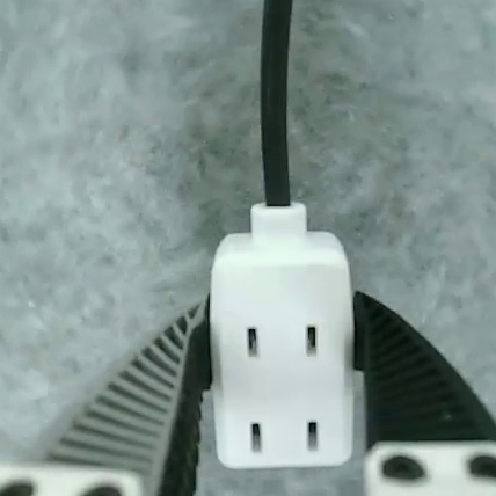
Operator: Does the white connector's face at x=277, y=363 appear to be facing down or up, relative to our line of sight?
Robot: down
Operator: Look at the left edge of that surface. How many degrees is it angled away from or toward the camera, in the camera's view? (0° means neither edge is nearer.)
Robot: away by 1°
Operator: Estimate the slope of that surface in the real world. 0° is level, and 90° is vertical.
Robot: 1°
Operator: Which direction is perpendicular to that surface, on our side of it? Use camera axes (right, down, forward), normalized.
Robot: x=-0.07, y=0.19, z=-0.98
